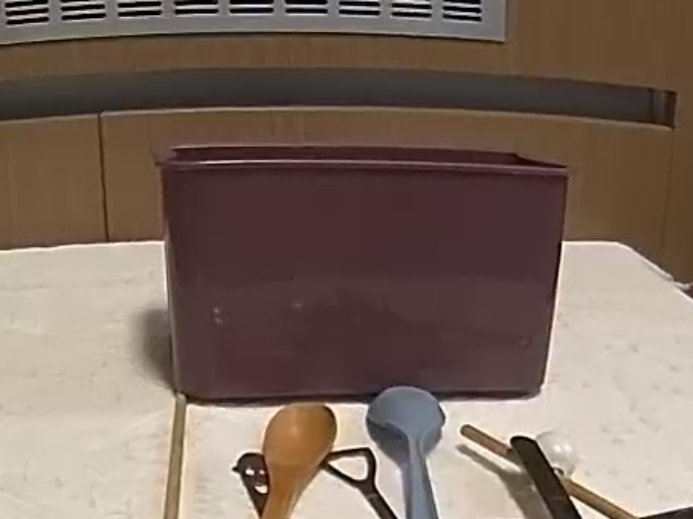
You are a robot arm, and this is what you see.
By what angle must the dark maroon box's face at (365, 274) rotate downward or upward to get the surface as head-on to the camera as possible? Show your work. Normal (right, down, forward): x=0.22, y=0.29, z=-0.93
Result: turn it 18° up
